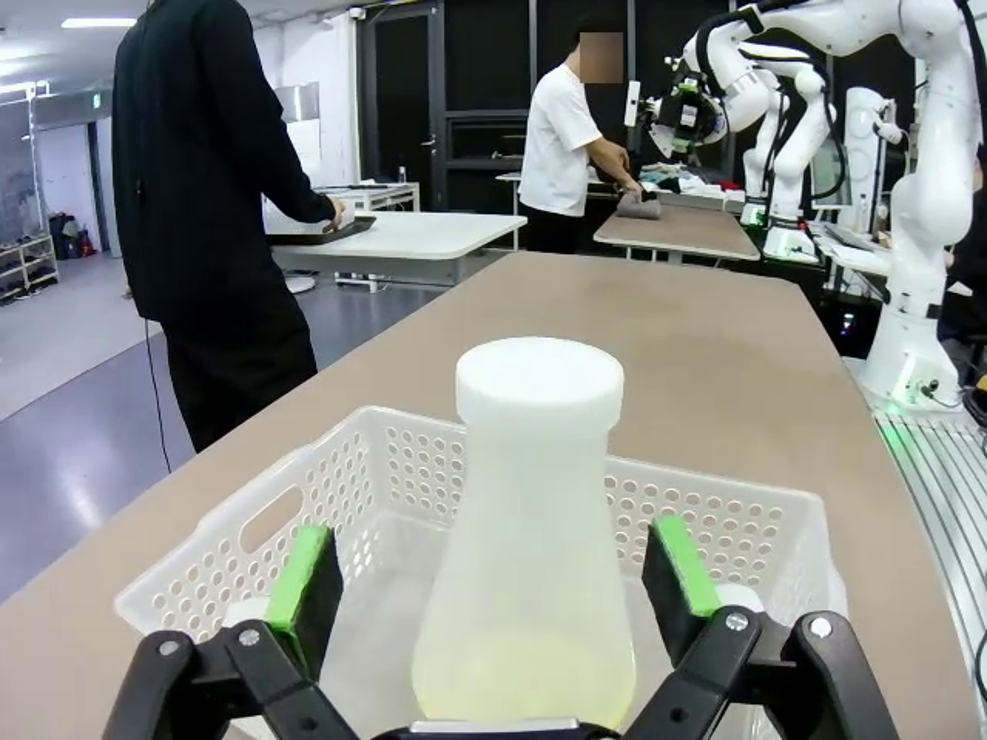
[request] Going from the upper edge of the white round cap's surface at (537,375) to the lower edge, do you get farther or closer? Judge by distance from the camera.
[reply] closer
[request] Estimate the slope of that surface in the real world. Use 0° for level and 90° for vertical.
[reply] 1°
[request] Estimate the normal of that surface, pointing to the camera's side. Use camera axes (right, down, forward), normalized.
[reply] x=0.02, y=-0.91, z=-0.41
